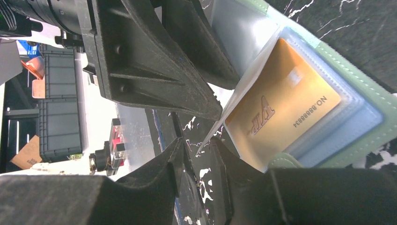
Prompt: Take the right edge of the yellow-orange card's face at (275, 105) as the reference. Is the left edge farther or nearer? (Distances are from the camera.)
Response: farther

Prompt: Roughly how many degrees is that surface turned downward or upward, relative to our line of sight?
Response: 0 degrees

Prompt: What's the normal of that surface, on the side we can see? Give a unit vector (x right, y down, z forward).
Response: x=-0.91, y=0.02, z=-0.41

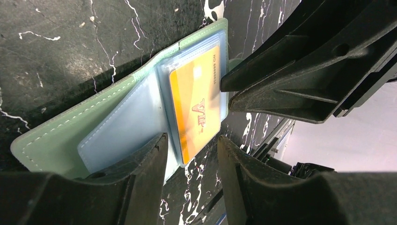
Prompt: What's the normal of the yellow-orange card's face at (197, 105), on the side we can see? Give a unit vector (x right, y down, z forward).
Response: x=0.78, y=0.33, z=-0.53

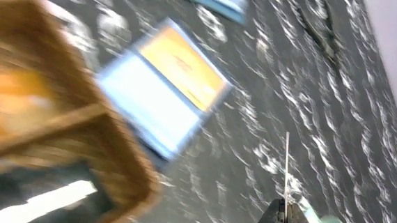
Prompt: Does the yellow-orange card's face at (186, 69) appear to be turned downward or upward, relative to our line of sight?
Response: up

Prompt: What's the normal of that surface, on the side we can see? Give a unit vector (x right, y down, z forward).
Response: x=0.50, y=-0.31, z=-0.80

